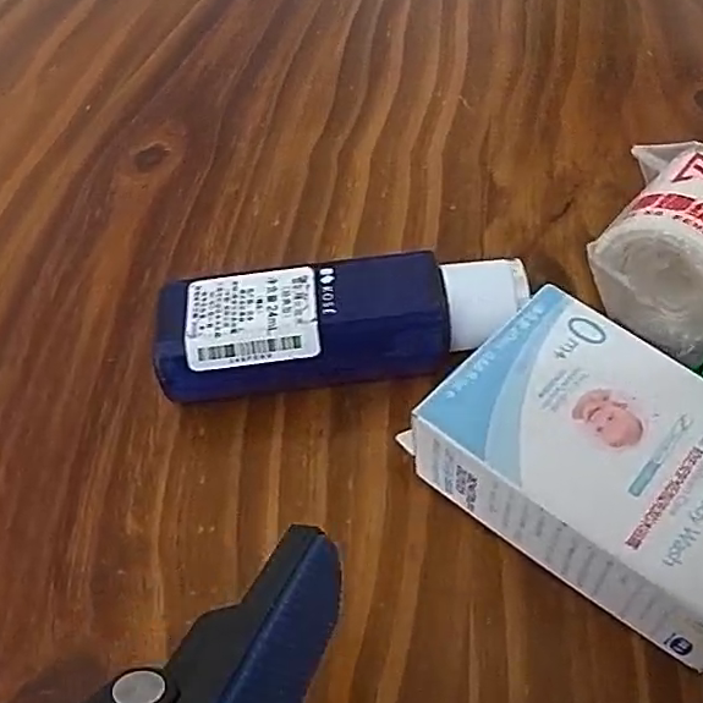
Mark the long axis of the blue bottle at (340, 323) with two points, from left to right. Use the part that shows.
(152, 349) and (529, 299)

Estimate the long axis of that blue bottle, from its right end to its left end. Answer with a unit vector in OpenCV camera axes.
(-0.99, 0.13, 0.00)

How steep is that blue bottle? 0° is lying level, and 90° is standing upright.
1 deg

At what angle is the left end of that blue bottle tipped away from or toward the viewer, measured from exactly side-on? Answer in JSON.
{"direction": "none", "degrees": 0}

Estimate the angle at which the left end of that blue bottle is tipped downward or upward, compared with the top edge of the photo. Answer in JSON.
{"direction": "down", "degrees": 8}

